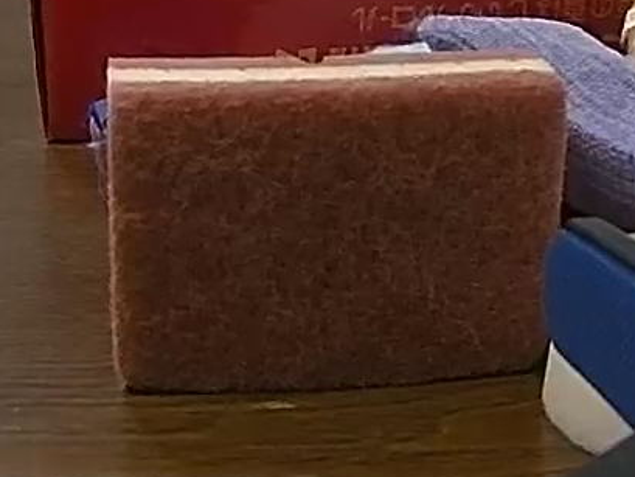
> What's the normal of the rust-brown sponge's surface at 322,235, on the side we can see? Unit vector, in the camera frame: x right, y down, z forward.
[0.13, 0.33, -0.93]
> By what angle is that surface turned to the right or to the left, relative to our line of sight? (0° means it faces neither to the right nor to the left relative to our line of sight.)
8 degrees to the right
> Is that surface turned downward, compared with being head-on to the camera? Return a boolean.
true
